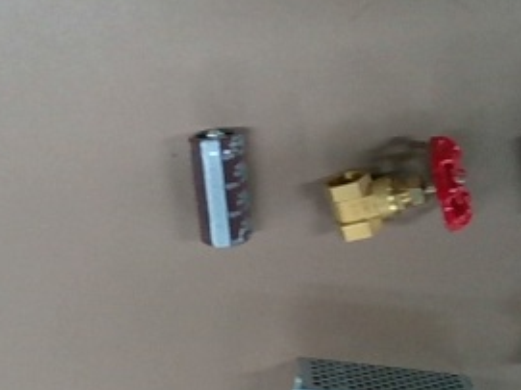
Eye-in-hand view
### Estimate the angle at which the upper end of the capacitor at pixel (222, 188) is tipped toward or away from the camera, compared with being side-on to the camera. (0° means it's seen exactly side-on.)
15° toward the camera

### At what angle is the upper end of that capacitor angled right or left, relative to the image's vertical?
7° left

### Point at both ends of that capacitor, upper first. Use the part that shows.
(215, 128) and (229, 247)

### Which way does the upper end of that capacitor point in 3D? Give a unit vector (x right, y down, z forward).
x=-0.10, y=-0.96, z=-0.27

